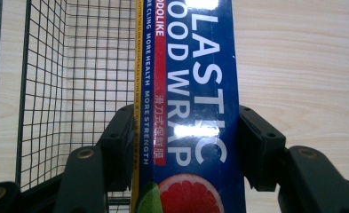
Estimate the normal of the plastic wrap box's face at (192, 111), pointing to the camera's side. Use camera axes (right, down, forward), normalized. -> [0.20, -0.22, -0.96]
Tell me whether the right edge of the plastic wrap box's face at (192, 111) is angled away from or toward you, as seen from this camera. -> away from me
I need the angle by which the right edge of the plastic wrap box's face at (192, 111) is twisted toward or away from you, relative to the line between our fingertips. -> 9 degrees away from me
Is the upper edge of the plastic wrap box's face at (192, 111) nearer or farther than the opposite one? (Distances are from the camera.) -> farther
